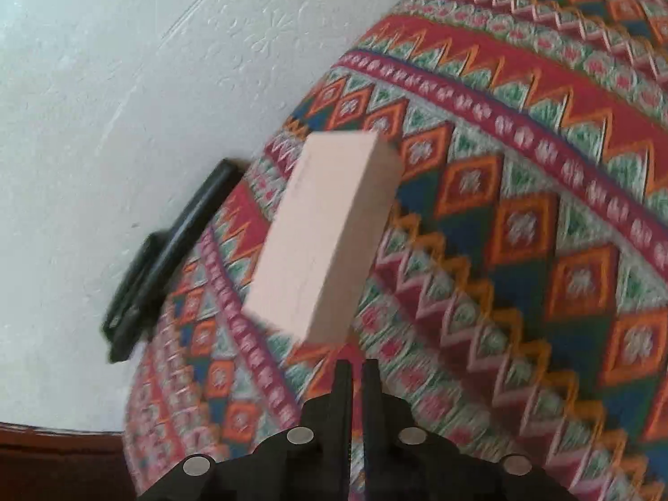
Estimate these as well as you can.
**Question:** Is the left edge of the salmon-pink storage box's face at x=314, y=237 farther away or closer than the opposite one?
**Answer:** Farther away

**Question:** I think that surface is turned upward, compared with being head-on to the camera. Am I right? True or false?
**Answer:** True

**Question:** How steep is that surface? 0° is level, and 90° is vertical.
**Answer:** 5°

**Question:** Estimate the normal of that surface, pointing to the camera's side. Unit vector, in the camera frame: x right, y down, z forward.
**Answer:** (-0.54, -0.23, -0.81)

